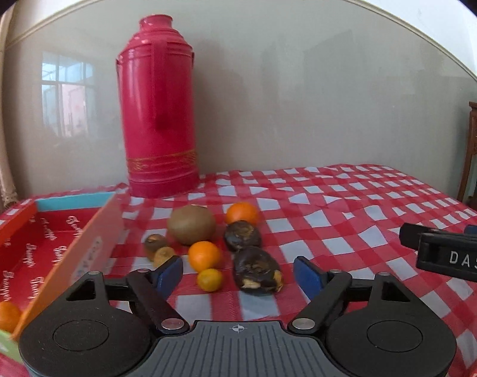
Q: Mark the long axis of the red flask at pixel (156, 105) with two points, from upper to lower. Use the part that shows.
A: (156, 14) and (165, 196)
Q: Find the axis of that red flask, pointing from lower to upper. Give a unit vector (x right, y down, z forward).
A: (0.01, -0.92, -0.39)
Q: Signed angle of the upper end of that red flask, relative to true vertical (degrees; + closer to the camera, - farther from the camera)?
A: 3
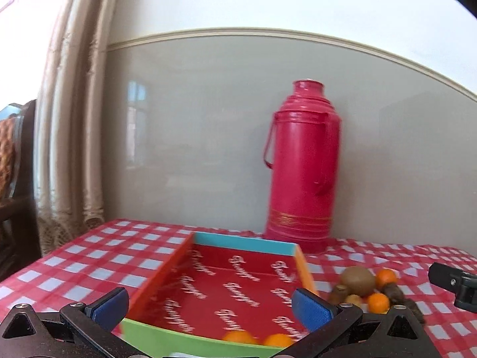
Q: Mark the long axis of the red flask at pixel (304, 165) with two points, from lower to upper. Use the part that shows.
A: (297, 252) and (304, 79)
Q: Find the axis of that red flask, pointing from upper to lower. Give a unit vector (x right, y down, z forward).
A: (-0.02, 1.00, 0.09)
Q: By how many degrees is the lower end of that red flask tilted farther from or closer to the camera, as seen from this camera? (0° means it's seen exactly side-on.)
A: 1° farther
